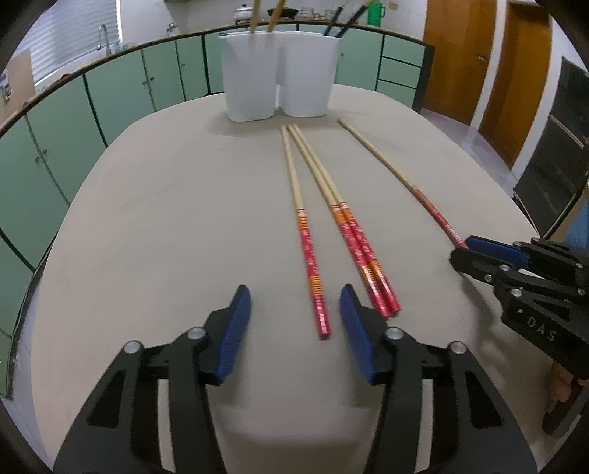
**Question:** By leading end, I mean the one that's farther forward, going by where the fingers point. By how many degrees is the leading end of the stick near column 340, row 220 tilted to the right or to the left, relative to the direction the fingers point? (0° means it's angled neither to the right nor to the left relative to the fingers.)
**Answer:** 17° left

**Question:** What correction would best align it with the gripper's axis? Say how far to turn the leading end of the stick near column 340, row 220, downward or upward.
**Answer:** Turn it 36° down

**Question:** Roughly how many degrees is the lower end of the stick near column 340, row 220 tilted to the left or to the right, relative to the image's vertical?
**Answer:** 26° right

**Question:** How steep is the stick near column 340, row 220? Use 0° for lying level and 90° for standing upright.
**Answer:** 0°

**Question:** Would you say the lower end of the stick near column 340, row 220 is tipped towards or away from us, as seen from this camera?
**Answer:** Towards

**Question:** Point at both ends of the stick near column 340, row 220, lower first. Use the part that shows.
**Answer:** column 385, row 318 and column 289, row 125

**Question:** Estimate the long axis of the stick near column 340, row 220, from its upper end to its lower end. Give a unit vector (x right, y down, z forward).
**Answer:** [0.23, 0.76, -0.60]

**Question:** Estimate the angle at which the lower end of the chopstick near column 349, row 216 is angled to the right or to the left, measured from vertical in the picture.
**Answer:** 29° right

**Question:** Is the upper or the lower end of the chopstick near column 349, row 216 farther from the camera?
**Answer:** Upper

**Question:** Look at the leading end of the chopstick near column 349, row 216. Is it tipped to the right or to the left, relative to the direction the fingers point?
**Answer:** Left

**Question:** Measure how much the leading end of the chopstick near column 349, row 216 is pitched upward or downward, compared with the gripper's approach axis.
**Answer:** 36° up

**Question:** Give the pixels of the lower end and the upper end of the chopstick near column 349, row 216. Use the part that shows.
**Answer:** column 397, row 312 and column 294, row 124

